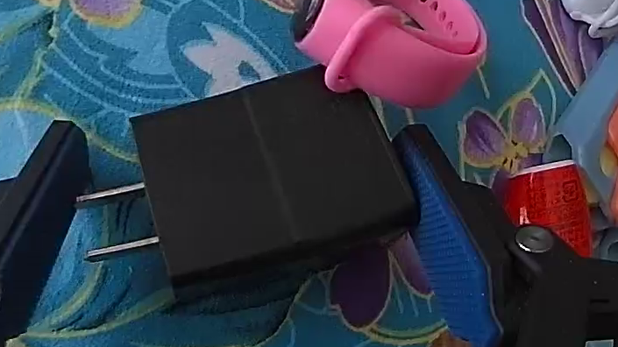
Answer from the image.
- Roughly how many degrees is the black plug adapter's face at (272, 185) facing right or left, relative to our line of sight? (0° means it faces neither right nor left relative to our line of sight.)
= 0 degrees.
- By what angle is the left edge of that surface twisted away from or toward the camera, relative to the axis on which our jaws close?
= Away by 4 degrees.
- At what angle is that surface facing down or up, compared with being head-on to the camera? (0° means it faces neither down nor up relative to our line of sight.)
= Up by 15 degrees.
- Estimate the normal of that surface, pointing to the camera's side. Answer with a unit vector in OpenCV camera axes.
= x=0.07, y=-0.28, z=-0.96
